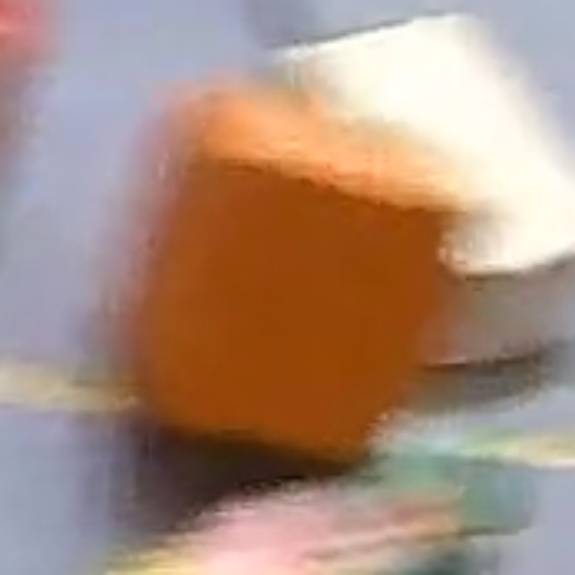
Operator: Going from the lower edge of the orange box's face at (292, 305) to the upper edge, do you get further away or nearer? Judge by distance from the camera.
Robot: Nearer
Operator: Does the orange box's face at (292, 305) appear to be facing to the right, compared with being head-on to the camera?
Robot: Yes
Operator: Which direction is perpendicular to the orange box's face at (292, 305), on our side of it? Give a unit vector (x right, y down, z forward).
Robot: [0.22, 0.39, -0.90]
